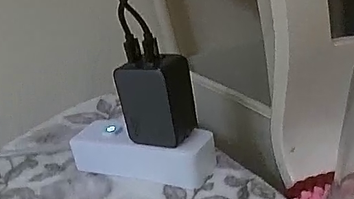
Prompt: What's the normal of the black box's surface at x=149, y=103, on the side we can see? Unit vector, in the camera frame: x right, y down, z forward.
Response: (-0.34, 0.41, -0.85)

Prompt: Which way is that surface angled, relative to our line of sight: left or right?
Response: left

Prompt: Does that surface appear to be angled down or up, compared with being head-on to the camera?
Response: down

